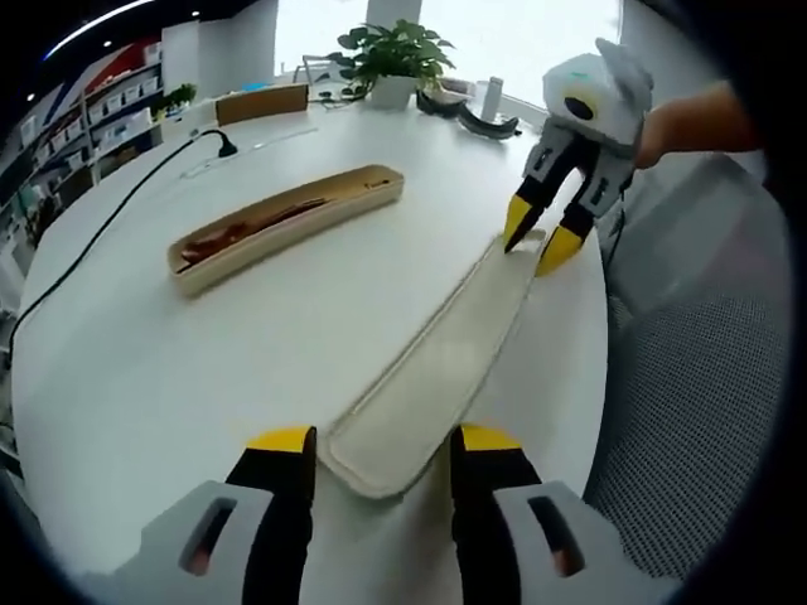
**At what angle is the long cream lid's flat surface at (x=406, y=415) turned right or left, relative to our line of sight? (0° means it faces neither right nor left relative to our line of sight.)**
Right by 5°

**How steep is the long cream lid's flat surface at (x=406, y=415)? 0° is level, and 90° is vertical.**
5°

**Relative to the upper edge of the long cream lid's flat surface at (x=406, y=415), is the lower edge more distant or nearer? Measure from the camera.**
Nearer

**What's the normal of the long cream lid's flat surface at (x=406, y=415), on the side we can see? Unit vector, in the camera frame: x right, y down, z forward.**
x=0.07, y=-0.68, z=-0.73

